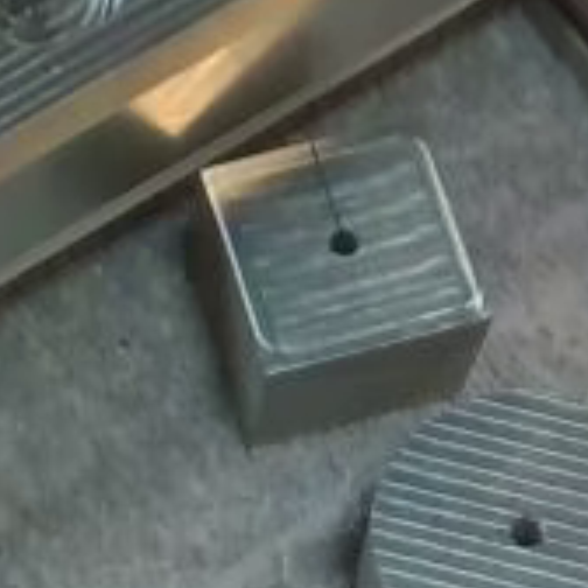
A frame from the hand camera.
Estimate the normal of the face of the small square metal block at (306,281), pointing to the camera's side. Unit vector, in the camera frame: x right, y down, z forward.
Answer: [0.07, -0.45, -0.89]
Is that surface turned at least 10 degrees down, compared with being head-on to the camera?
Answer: No
